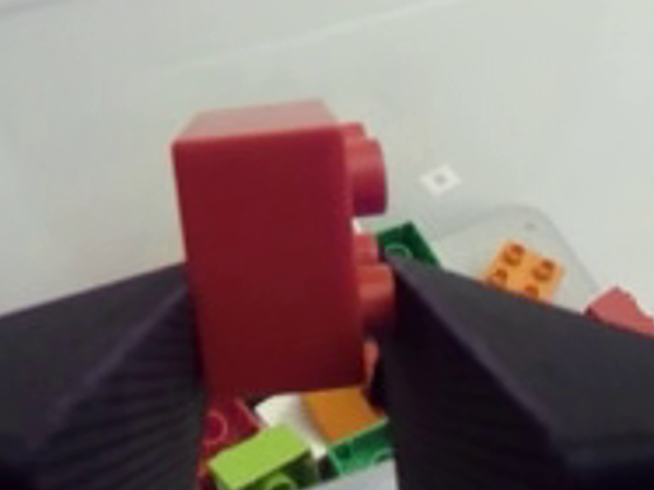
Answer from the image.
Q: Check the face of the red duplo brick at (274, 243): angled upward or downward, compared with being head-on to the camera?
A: down
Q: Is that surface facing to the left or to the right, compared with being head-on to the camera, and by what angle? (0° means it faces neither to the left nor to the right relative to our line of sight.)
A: 0 deg
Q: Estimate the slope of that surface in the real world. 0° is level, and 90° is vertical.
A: 52 deg
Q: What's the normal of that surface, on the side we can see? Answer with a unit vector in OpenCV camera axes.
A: (0.07, 0.28, -0.96)
